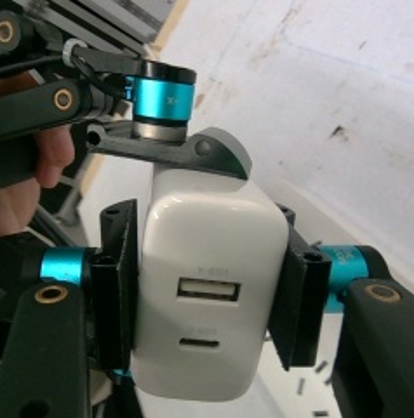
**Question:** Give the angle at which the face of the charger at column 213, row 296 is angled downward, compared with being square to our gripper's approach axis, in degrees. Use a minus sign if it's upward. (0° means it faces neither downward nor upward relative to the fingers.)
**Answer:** 0

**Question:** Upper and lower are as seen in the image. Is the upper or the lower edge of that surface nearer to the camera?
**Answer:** upper

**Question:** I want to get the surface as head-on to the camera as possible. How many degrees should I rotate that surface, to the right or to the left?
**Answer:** turn it left by 8 degrees

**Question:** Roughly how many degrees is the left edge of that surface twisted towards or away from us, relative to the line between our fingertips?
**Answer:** away by 1 degree

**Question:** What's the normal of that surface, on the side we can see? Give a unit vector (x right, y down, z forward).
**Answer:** x=0.12, y=0.30, z=-0.95

